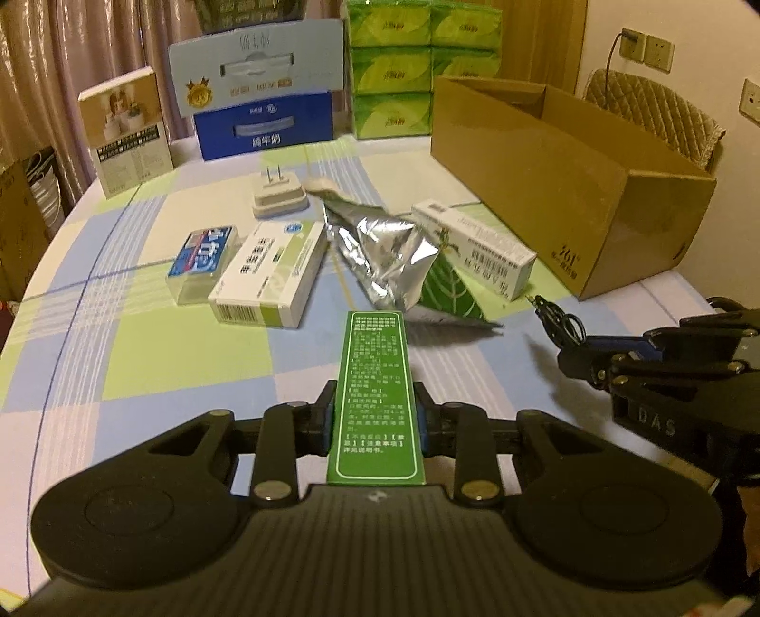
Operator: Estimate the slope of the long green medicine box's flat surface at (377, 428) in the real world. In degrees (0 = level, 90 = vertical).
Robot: 15°.
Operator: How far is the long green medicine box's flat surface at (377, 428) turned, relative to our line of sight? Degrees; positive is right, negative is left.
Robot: -2
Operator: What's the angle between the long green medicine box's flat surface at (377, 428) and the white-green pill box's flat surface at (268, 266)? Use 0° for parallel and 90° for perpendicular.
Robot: 12°.
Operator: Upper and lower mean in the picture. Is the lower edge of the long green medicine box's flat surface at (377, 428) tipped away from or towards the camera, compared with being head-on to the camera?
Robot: Towards.
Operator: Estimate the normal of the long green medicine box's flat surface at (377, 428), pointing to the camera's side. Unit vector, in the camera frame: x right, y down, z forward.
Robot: x=-0.02, y=-0.85, z=-0.52
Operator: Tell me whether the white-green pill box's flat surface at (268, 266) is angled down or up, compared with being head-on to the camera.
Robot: Up.
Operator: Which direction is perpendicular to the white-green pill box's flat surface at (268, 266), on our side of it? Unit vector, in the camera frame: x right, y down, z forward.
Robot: x=0.01, y=-0.72, z=-0.69
